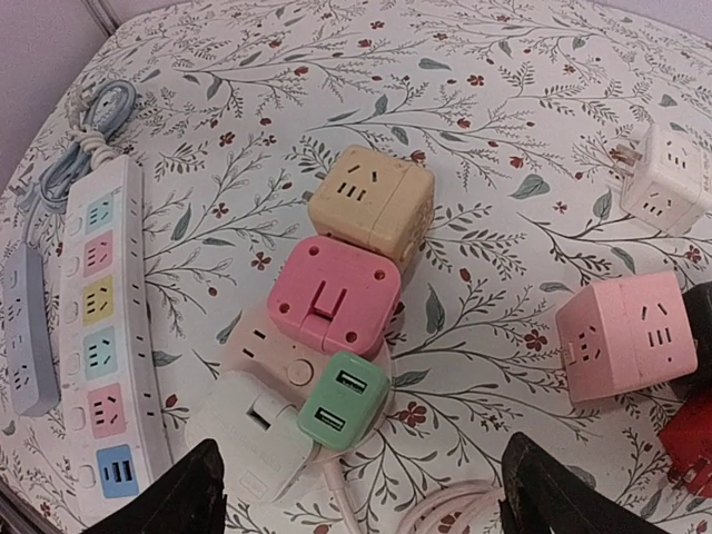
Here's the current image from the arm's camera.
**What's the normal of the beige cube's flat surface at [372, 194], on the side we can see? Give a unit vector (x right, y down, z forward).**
(-0.15, -0.37, -0.92)

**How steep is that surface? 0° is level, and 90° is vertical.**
1°

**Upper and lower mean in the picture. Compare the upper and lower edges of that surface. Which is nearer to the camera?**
the lower edge

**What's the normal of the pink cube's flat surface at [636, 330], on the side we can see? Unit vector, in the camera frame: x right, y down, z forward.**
(-0.15, -0.39, -0.91)

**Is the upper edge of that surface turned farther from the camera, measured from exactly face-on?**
yes

